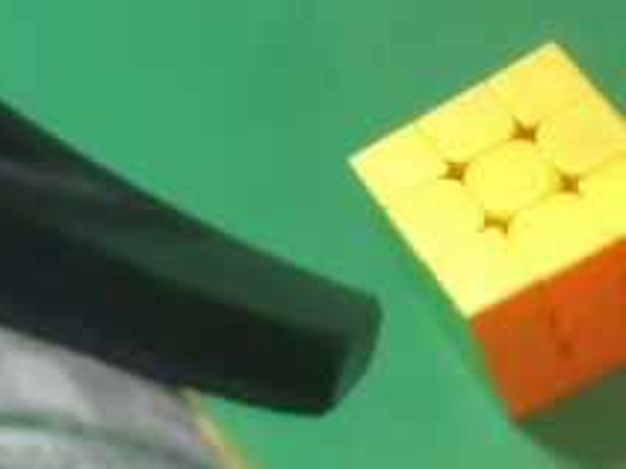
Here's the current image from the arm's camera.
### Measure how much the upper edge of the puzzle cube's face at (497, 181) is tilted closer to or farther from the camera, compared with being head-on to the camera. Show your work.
Normal (right, down, forward): [-0.23, -0.46, -0.85]
Result: 30° farther

